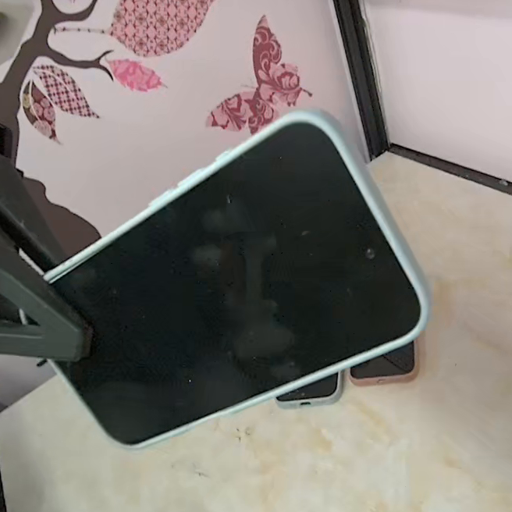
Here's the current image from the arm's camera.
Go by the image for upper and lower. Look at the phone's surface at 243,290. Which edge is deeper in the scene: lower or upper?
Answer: lower
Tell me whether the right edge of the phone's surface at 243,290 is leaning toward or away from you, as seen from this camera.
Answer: toward
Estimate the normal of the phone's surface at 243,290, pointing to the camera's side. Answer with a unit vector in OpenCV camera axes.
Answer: [-0.38, 0.39, -0.84]
